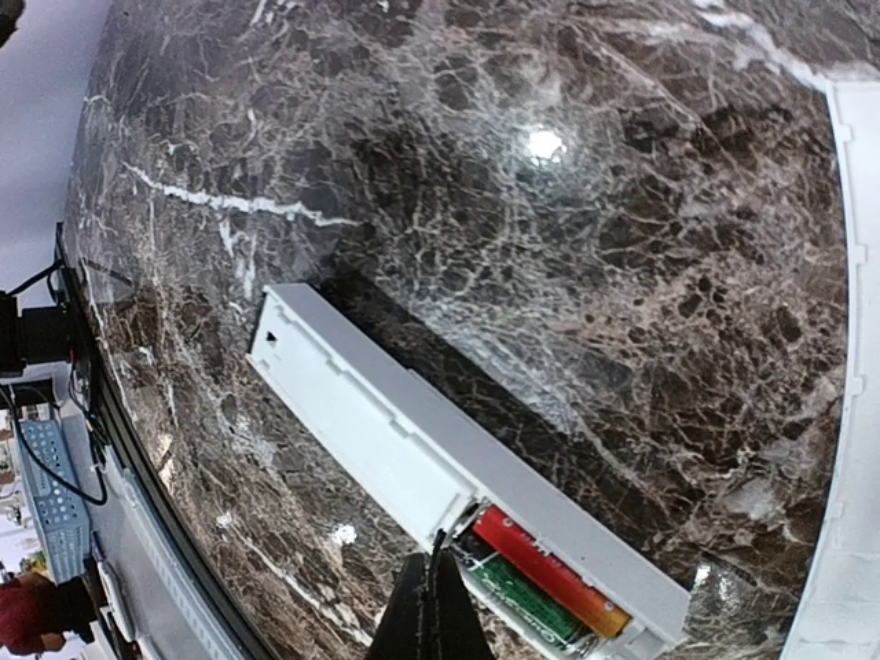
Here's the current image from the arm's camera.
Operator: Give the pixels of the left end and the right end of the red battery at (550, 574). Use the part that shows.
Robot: (481, 515) and (621, 630)
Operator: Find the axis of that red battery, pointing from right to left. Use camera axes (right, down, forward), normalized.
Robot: (-0.71, -0.53, 0.46)
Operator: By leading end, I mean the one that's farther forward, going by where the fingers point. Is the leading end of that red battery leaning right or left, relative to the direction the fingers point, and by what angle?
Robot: Left by 47 degrees
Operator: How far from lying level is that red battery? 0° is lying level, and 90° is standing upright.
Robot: 1 degree
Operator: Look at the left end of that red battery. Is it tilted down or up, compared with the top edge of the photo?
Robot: Up
